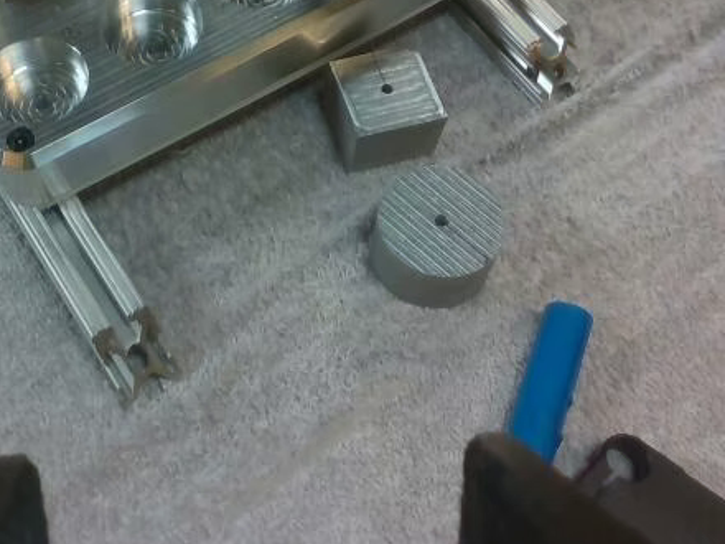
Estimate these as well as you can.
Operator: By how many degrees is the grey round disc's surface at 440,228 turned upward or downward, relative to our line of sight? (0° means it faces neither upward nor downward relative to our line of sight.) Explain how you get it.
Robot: Normal (right, down, forward): (0.12, -0.42, -0.90)
Result: Up by 28 degrees
